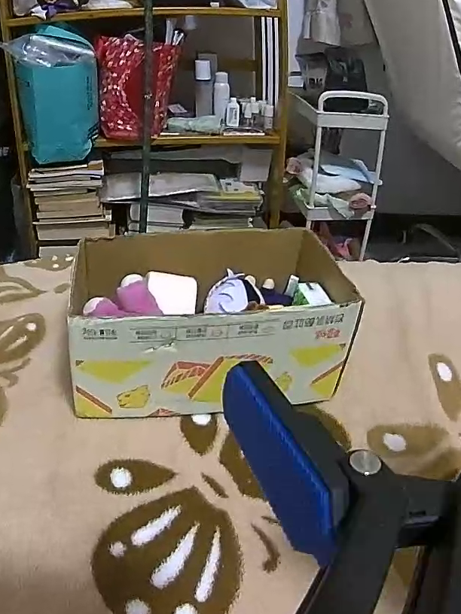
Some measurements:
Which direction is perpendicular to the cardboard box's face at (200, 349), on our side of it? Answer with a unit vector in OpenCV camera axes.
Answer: x=0.22, y=0.58, z=-0.78
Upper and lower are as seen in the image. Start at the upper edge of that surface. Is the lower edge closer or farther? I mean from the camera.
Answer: farther
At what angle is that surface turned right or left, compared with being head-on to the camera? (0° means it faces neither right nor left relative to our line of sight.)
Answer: right by 12 deg
